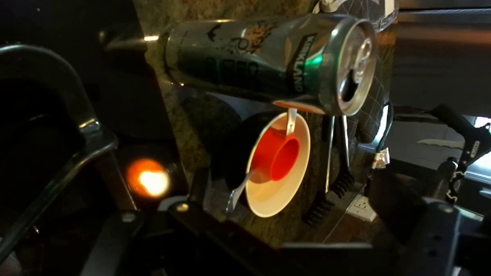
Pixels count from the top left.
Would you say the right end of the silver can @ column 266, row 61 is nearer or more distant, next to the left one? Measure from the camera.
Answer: Nearer.
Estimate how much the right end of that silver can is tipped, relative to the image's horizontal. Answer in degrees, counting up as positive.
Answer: -6
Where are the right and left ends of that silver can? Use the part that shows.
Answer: column 374, row 72 and column 164, row 50
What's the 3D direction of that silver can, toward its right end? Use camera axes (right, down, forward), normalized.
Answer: (0.77, 0.24, -0.59)
